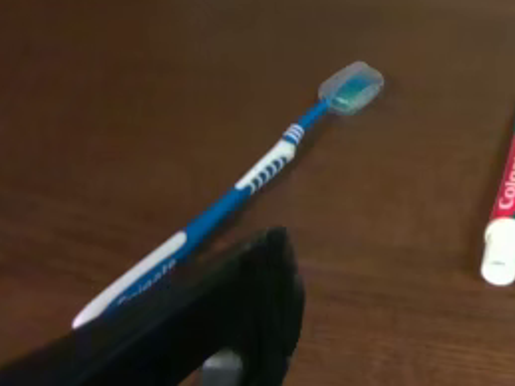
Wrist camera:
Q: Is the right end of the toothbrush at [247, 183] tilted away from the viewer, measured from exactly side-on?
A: yes
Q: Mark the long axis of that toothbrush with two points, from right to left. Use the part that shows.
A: [372, 66] and [84, 334]
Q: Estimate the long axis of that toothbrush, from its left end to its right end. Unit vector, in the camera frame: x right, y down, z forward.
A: [0.59, -0.63, 0.50]
